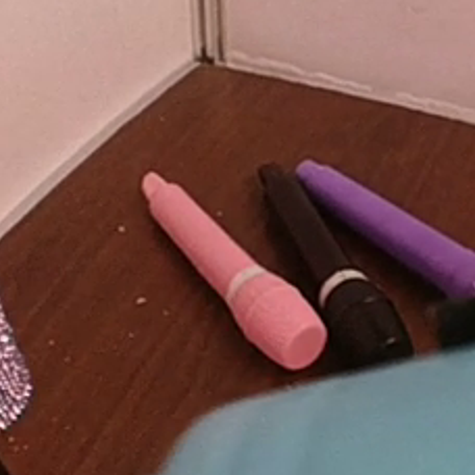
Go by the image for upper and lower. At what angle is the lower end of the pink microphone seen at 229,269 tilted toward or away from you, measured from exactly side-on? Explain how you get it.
Ends: lower 316,358; upper 145,177
Axis, upper to lower (right, down, forward): (0.48, 0.46, -0.74)
Result: Toward by 48 degrees
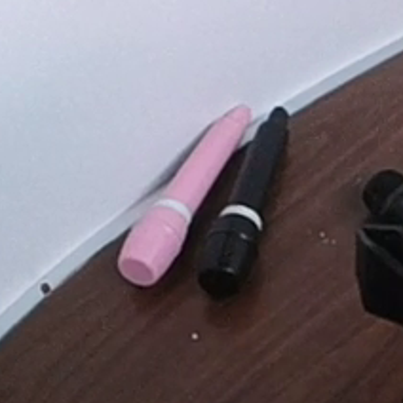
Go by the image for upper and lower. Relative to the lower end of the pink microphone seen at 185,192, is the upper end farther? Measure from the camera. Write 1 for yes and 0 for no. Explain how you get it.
Ends: upper 244,106; lower 130,282
Axis, lower to upper (right, down, forward): (0.36, -0.61, 0.71)
Result: 1
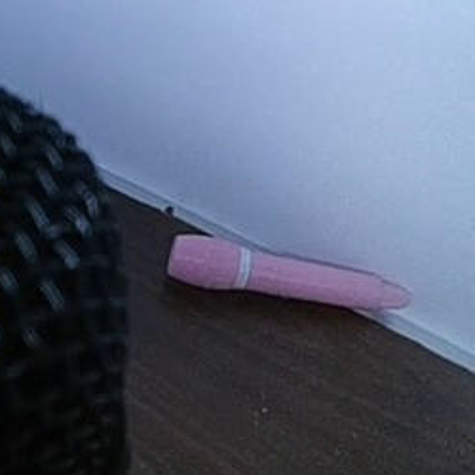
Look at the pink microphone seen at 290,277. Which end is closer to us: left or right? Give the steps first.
Ends: left 170,255; right 411,297
Axis, right to left (right, down, forward): (-0.95, -0.19, -0.25)
Result: Left
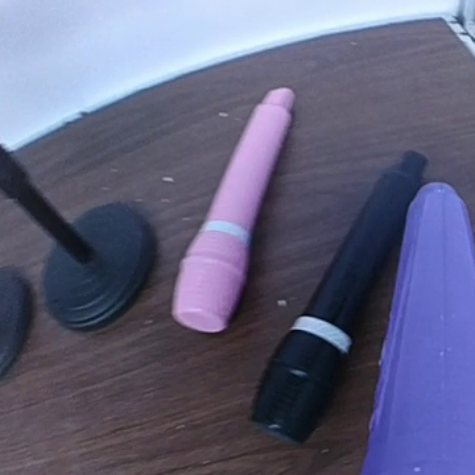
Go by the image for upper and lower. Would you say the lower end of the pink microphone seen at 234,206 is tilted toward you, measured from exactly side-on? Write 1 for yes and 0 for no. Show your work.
Ends: lower 195,329; upper 284,87
Axis, upper to lower (right, down, forward): (-0.26, 0.80, -0.54)
Result: 1
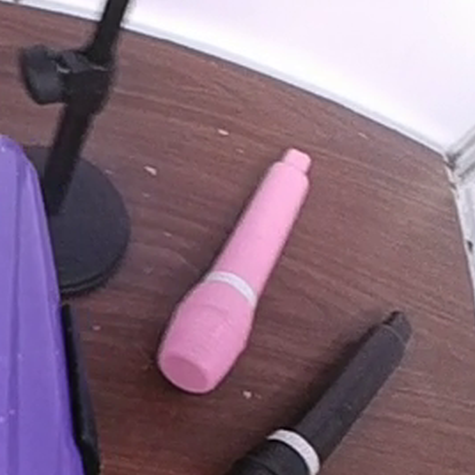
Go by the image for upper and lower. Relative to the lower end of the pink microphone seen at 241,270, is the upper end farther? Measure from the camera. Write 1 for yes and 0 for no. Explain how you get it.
Ends: upper 301,152; lower 177,386
Axis, lower to upper (right, down, forward): (0.34, -0.59, 0.73)
Result: 1
